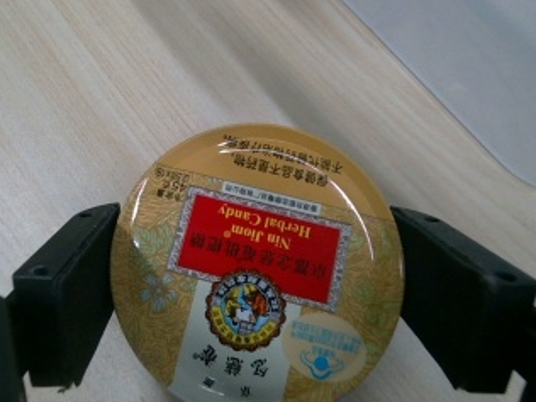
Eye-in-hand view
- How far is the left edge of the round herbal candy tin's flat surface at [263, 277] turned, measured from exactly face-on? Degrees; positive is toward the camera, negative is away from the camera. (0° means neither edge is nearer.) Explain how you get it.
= Normal (right, down, forward): (0.14, -0.20, -0.97)
Result: 7
